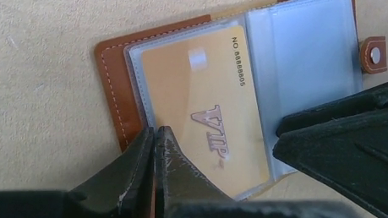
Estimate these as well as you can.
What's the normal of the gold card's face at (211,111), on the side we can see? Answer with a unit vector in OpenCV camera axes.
[0.44, 0.16, -0.89]
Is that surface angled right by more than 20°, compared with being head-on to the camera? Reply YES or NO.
YES
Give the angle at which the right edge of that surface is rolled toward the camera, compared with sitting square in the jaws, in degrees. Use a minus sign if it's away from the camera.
-22
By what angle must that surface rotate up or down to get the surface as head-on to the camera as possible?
Turn it 11° up
